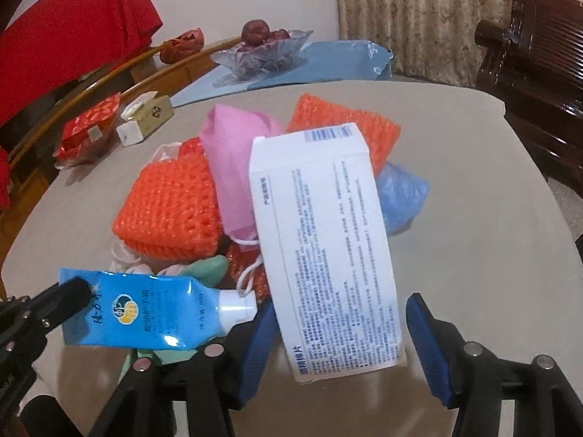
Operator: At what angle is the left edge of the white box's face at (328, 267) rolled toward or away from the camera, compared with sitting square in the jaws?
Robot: 5° toward the camera
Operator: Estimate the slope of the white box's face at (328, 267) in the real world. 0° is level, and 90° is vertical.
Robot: 46°
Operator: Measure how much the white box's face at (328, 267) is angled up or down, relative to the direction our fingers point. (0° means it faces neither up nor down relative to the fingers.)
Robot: 11° up
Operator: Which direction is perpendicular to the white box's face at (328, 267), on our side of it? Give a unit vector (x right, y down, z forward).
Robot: (-0.11, 0.03, -0.99)
